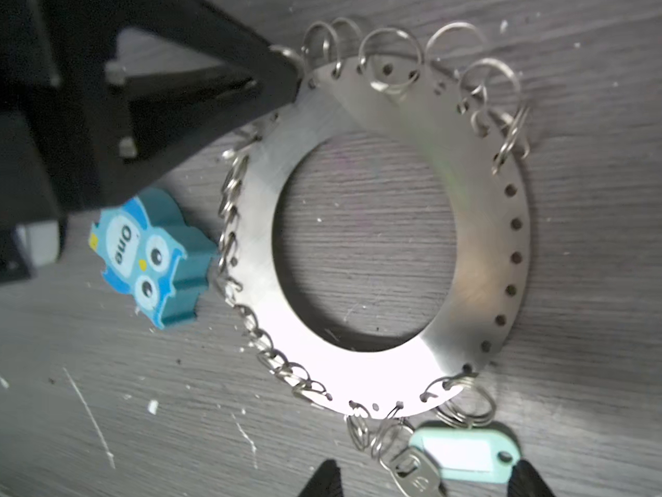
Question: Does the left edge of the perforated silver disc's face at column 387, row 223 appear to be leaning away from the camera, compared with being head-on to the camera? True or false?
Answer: True

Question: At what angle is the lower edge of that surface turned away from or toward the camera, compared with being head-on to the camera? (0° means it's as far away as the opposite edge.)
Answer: 0 deg

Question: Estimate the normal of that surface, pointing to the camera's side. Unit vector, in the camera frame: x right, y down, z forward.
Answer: x=-0.59, y=0.07, z=-0.80

